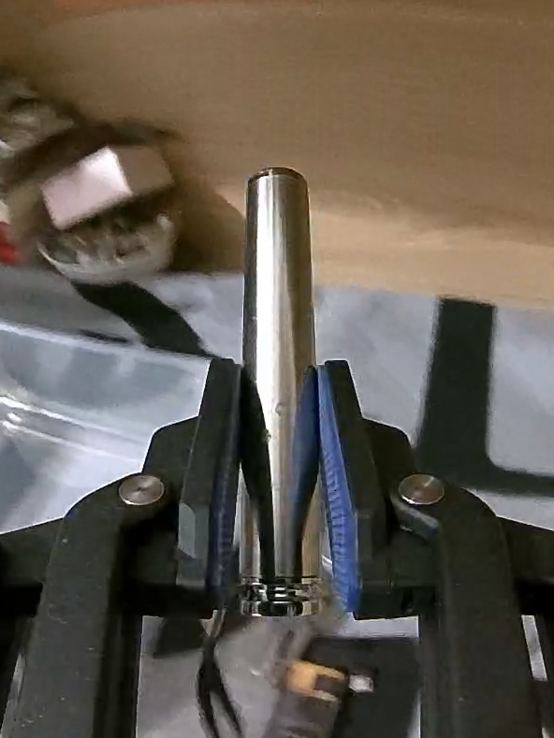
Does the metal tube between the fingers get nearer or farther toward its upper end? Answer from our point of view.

farther

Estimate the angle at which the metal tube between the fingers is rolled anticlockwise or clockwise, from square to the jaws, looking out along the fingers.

clockwise by 2 deg

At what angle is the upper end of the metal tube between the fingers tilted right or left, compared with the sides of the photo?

right by 2 deg

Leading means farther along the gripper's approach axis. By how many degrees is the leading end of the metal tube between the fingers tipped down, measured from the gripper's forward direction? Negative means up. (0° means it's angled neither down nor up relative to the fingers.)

-46

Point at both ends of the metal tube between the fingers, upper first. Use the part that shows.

[282, 168] and [268, 614]

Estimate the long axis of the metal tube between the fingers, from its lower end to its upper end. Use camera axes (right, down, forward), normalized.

(0.03, -0.96, 0.28)

